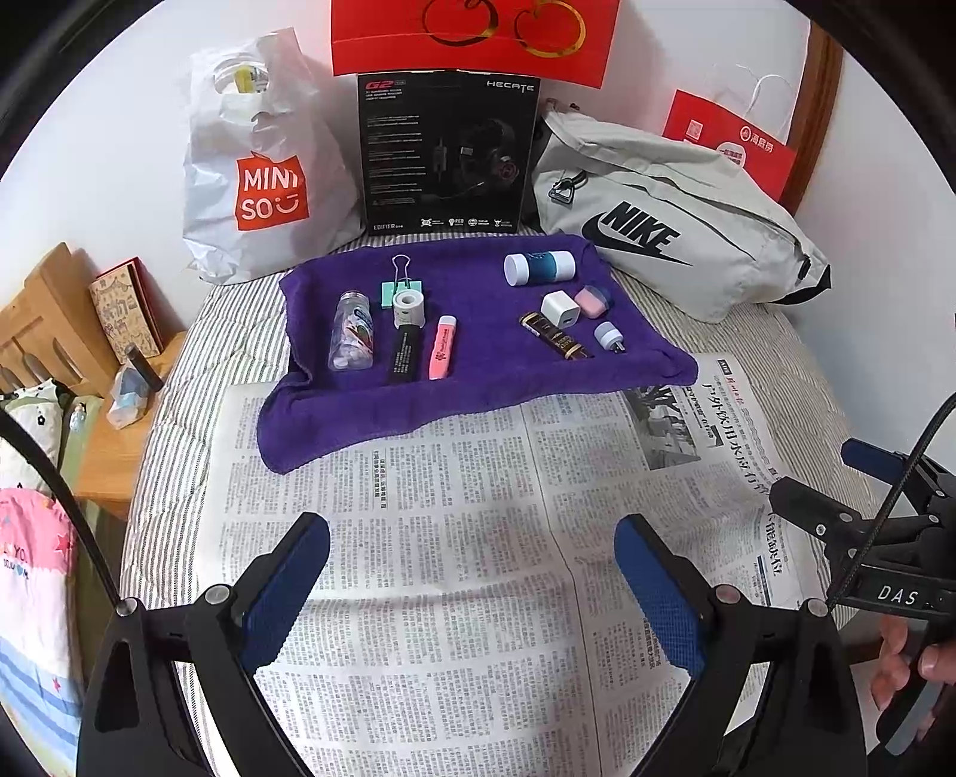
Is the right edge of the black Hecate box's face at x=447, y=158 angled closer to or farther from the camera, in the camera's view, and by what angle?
Farther from the camera by 4 deg

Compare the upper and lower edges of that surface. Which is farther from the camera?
The lower edge

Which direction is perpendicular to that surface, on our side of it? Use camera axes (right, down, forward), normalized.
(0.13, 0.79, -0.59)

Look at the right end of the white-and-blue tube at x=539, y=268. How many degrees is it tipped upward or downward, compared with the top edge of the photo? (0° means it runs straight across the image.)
Upward by 4 deg

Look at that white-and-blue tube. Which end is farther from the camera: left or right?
The right end

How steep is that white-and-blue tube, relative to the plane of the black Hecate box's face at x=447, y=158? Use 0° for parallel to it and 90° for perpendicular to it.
9 deg

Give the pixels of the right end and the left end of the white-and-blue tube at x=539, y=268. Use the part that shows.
x=576, y=266 and x=503, y=271

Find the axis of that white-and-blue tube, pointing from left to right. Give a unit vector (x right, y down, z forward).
(0.95, -0.18, 0.23)

